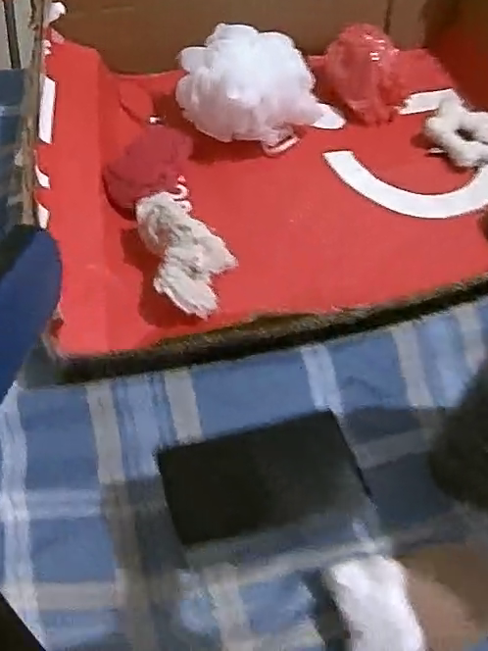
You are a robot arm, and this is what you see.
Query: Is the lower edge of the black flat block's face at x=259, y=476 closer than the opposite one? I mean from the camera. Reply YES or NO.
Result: YES
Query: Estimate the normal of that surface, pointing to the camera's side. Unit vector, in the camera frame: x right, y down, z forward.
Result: x=0.04, y=-0.50, z=-0.86
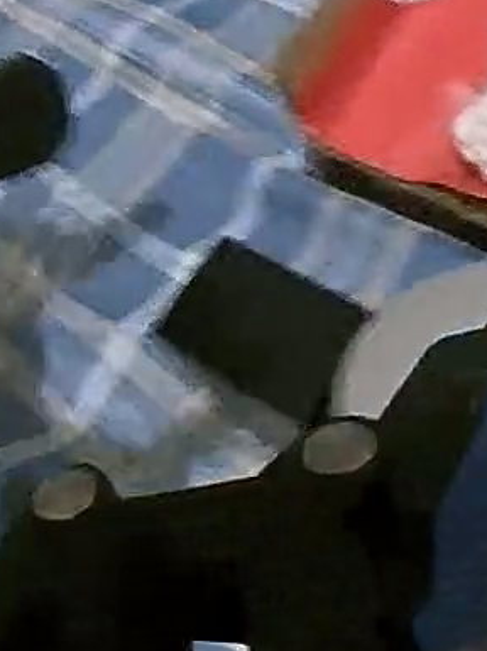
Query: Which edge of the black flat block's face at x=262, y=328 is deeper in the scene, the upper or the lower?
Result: upper
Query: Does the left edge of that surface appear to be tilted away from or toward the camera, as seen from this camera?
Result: away
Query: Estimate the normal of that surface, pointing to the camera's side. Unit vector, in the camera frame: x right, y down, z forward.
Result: x=-0.48, y=-0.51, z=-0.71
